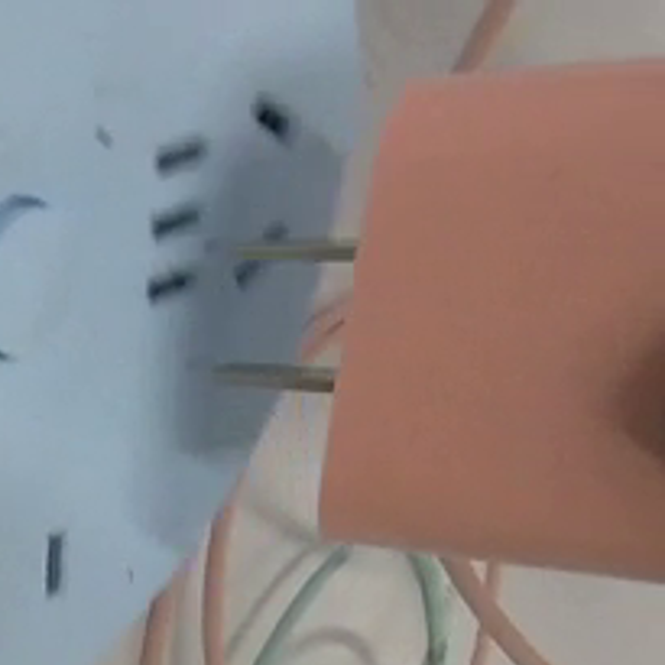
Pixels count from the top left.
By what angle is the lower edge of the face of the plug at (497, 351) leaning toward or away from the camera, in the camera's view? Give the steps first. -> Normal (right, down, forward): (-0.29, 0.03, -0.96)
Result: away by 3 degrees
